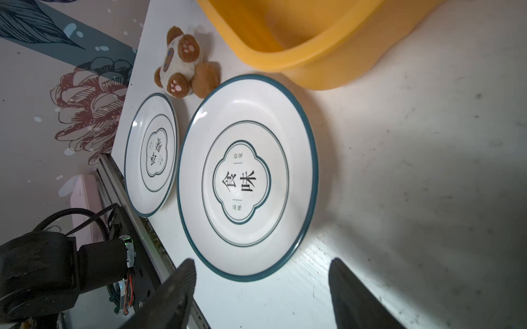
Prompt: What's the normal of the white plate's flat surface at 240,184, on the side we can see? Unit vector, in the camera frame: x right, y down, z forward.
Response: x=-0.57, y=-0.13, z=-0.81

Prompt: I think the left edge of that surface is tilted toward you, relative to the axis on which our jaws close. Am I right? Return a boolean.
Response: false

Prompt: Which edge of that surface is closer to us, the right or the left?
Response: right

